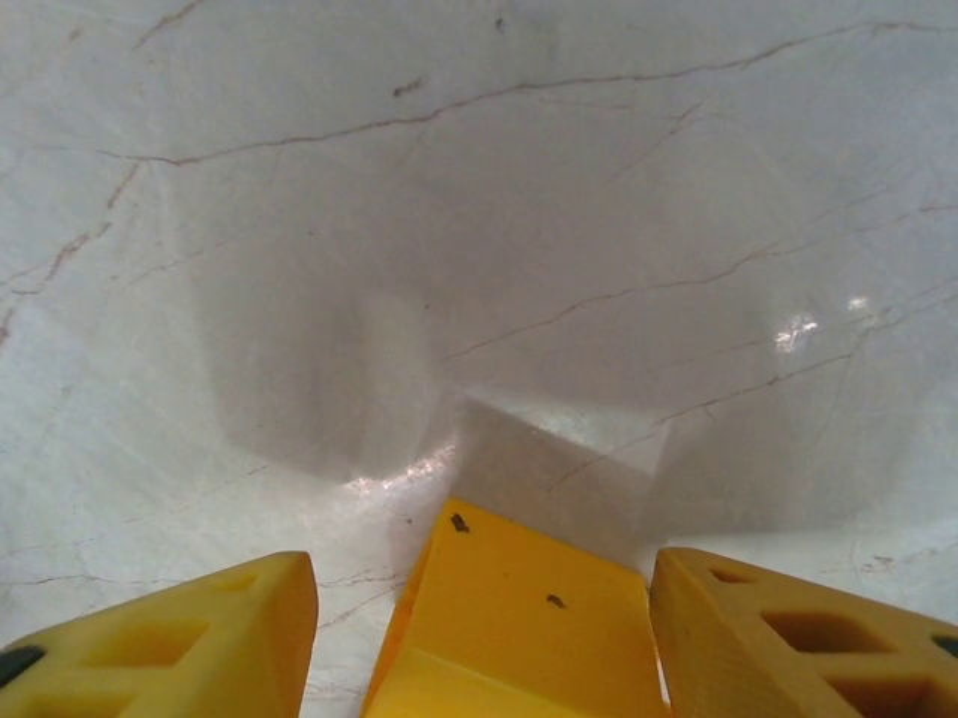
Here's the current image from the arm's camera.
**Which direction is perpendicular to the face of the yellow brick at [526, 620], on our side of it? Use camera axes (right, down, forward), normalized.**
(0.35, -0.86, -0.38)

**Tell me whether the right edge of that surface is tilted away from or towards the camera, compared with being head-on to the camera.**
away

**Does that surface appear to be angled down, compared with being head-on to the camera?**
no

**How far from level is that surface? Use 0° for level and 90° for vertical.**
87°

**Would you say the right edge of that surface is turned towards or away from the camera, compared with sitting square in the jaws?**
away

